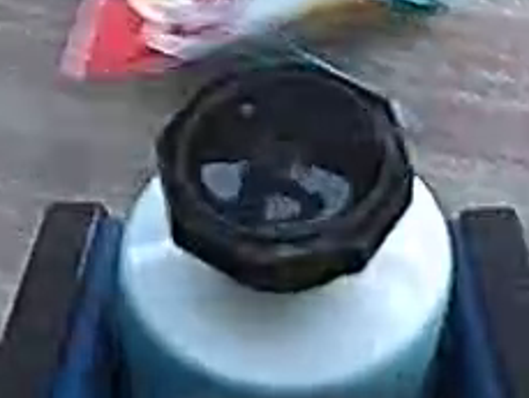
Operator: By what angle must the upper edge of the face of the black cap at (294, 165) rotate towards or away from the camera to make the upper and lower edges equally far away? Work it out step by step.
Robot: Normal (right, down, forward): (0.00, -0.37, -0.93)
Result: Turn it 23° towards the camera.
